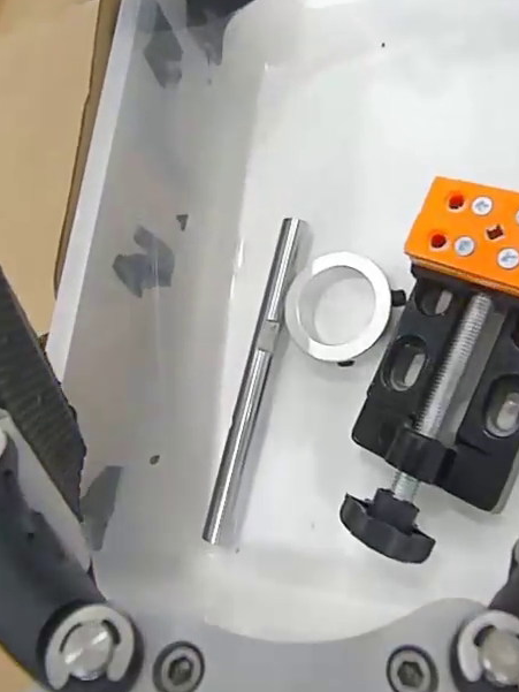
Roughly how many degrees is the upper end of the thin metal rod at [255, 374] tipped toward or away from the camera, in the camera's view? away by 7 degrees
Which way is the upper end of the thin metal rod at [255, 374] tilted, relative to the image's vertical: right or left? right
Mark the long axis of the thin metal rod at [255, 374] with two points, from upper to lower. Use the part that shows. [295, 217] and [212, 544]
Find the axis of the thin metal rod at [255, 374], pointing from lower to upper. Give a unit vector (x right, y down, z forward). x=0.24, y=-0.96, z=0.16
